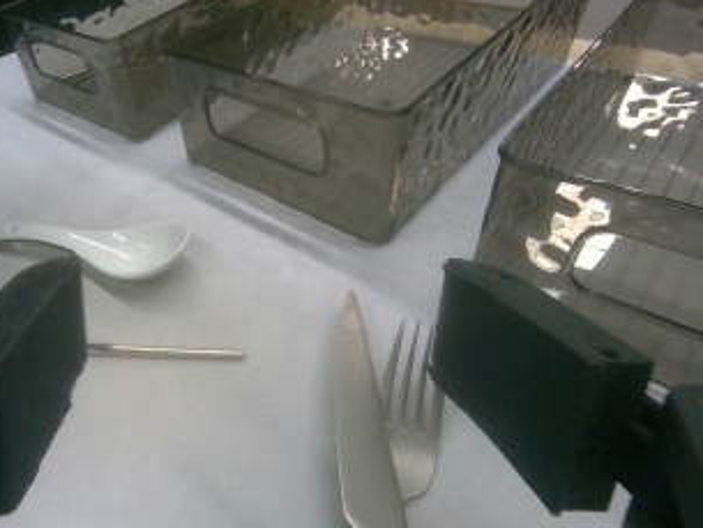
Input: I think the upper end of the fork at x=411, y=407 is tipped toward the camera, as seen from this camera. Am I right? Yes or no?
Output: No
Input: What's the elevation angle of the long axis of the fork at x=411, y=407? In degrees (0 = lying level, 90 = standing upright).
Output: 1°
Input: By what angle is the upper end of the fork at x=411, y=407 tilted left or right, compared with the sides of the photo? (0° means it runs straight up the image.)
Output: 3° left
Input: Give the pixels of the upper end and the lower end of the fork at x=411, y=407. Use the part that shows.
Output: x=407, y=321 and x=416, y=502
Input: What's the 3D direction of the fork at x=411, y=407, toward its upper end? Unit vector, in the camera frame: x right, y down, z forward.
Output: [0.04, -0.69, 0.72]
